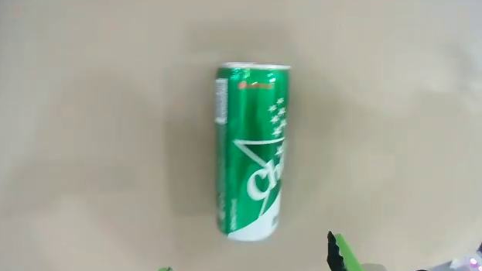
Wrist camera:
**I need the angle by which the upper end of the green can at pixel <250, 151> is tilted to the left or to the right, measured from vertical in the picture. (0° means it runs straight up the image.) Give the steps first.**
Ends: upper <252, 63>; lower <248, 240>
Result: To the right by 1°.

